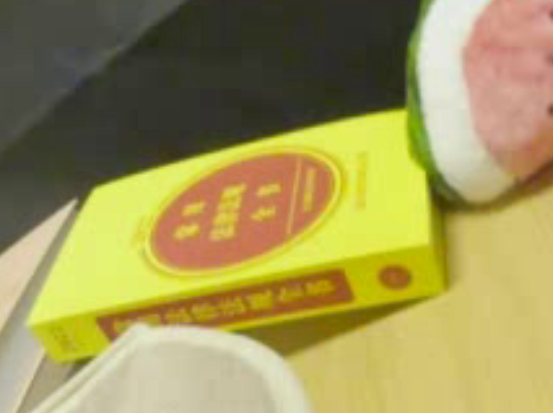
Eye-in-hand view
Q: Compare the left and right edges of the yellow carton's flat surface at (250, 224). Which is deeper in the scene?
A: The left edge
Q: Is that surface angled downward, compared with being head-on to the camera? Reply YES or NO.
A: NO
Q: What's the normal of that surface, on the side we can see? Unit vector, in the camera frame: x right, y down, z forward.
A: x=-0.35, y=-0.75, z=-0.56
